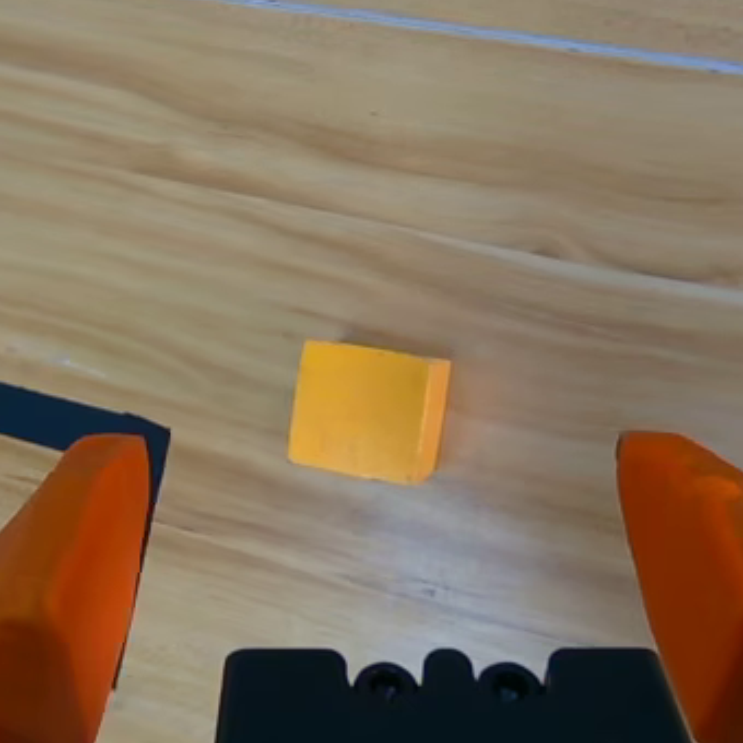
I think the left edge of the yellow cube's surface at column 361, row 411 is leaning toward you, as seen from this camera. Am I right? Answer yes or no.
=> No
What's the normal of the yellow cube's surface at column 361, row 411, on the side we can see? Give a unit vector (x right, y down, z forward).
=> [-0.23, -0.01, -0.97]
